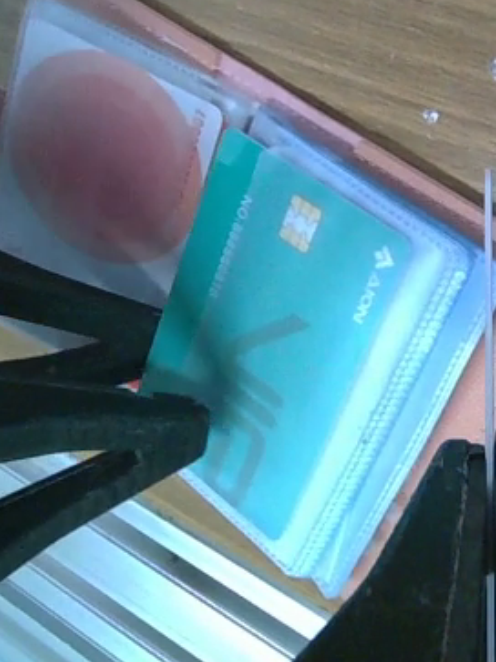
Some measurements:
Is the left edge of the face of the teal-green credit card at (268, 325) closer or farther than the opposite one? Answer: Farther
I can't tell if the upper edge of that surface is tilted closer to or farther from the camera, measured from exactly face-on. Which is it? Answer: Closer to the camera
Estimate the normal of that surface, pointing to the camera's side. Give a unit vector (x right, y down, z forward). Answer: (-0.67, 0.24, -0.71)
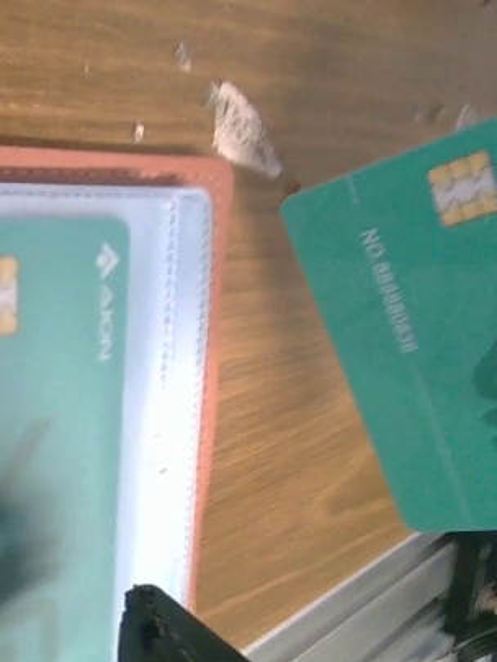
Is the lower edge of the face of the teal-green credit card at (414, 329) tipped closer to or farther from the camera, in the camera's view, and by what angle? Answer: Farther from the camera by 28 deg
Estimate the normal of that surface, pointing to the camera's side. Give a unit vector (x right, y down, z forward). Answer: (-0.21, 0.46, -0.86)
